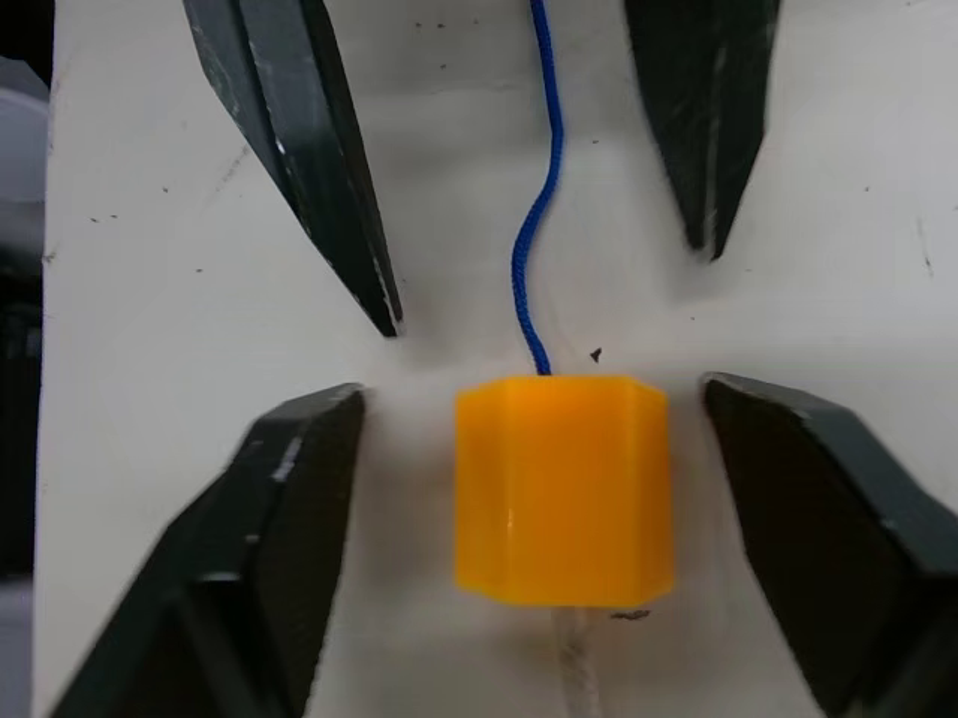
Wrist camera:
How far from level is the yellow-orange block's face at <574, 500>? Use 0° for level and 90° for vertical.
2°
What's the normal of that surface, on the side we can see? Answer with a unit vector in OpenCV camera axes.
x=-0.06, y=-0.20, z=-0.98
